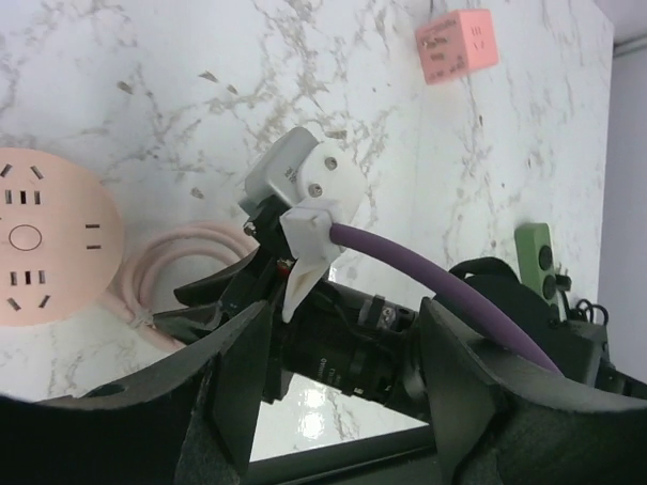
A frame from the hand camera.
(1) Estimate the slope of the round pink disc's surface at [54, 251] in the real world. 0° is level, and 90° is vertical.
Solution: 2°
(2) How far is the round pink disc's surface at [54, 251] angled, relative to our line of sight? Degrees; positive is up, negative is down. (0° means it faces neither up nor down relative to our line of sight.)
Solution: 0
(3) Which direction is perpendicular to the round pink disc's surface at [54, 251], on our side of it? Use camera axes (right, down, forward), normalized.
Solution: [0.55, -0.02, -0.84]
